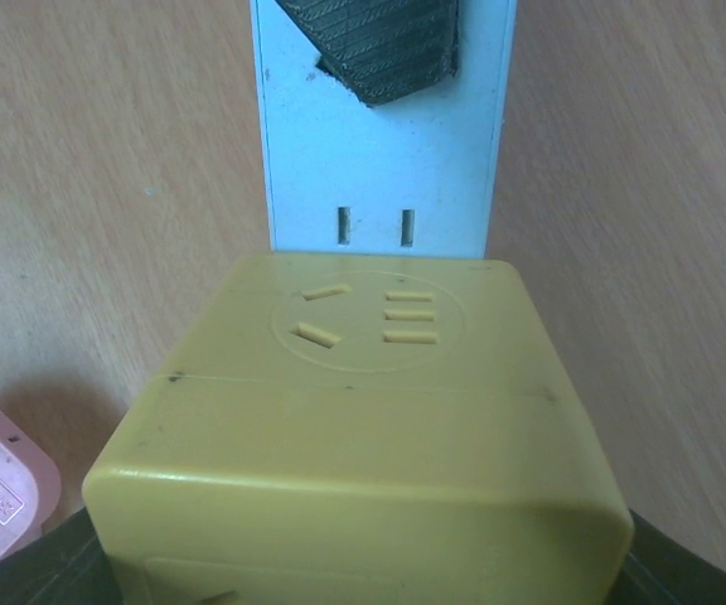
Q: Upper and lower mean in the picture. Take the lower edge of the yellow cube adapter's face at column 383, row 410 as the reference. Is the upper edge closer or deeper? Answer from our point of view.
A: Deeper
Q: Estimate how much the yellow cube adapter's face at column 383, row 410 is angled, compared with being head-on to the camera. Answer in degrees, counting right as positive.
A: 5
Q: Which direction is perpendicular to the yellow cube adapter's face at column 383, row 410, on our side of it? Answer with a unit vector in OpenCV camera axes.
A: (0.03, -0.87, -0.48)
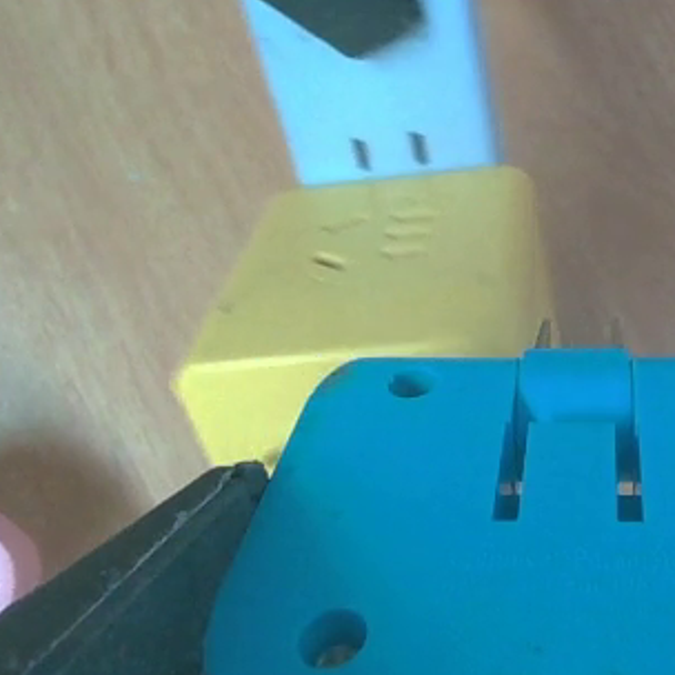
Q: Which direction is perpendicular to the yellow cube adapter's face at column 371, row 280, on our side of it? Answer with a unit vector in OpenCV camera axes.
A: (-0.28, -0.74, -0.61)
